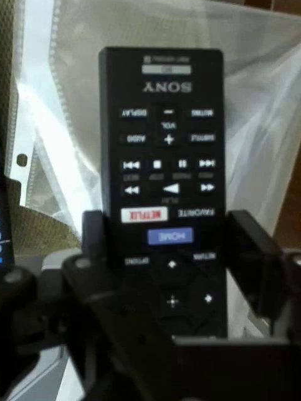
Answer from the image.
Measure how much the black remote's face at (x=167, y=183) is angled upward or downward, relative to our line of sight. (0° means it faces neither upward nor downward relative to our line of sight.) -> Down by 1°.
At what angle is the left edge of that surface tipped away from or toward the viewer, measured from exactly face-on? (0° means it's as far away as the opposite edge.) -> Toward by 20°.
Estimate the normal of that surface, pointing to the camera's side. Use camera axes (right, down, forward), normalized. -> (0.31, 0.06, -0.95)
